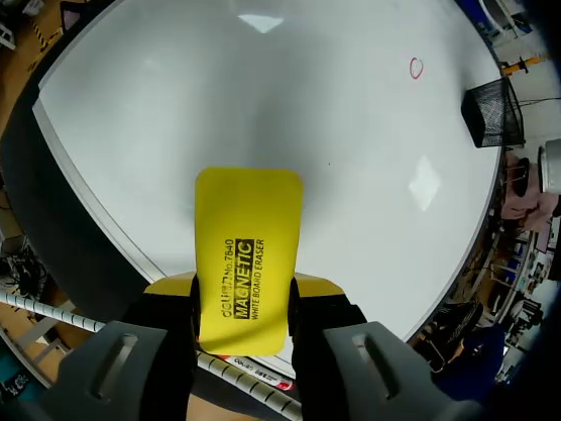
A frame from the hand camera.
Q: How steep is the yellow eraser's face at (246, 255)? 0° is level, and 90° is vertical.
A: 3°
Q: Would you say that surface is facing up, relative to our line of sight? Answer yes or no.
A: no
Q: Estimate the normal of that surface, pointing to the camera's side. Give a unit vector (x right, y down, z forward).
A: [0.19, 0.09, -0.98]
